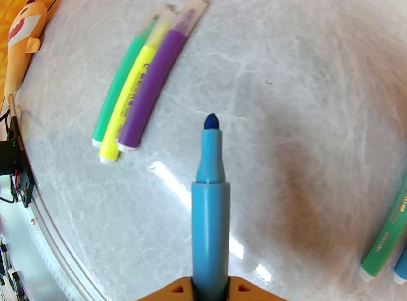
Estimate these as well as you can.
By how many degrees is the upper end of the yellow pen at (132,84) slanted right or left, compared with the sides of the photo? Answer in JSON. {"direction": "right", "degrees": 25}
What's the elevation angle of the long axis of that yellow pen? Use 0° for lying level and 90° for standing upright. 1 degree
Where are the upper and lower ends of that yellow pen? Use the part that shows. (172,11) and (102,162)
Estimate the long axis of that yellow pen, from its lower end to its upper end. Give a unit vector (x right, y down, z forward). (0.41, -0.91, -0.10)
